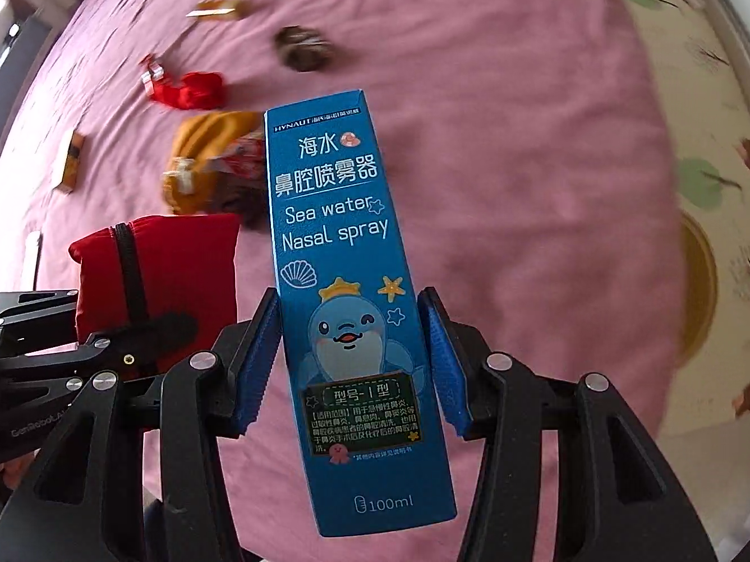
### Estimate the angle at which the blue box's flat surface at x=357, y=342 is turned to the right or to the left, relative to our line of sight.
7° to the left.

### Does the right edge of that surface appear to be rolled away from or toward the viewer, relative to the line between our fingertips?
Toward the viewer.

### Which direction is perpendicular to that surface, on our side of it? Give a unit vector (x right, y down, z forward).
[-0.07, -0.25, -0.97]

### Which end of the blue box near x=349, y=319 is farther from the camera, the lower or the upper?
The upper end.

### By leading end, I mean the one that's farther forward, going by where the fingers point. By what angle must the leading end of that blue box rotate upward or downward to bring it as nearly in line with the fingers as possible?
Turn it 47° downward.

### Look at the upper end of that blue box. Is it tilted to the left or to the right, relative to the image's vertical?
To the left.

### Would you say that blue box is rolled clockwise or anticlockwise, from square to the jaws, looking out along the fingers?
Anticlockwise.

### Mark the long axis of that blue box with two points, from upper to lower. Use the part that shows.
x=310, y=98 and x=393, y=533

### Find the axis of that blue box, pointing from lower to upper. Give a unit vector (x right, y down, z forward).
[-0.21, -0.94, 0.26]

